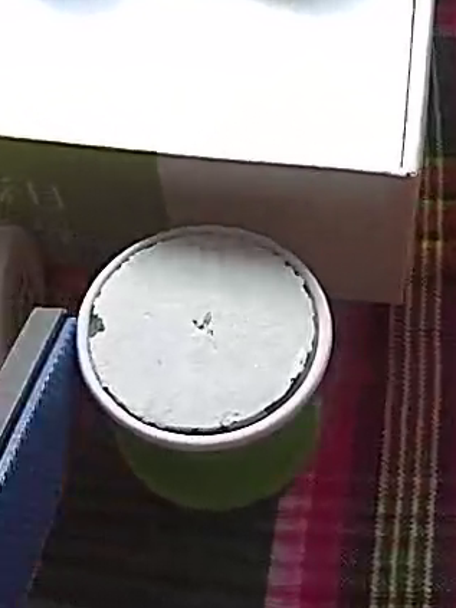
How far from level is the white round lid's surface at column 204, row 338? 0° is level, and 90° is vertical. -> 1°
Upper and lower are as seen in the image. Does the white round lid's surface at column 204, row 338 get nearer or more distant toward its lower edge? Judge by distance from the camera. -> nearer
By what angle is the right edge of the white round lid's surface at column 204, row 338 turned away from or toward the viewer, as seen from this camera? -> toward by 7°
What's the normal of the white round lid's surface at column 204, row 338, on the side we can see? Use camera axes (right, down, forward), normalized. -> [-0.08, -0.52, -0.85]
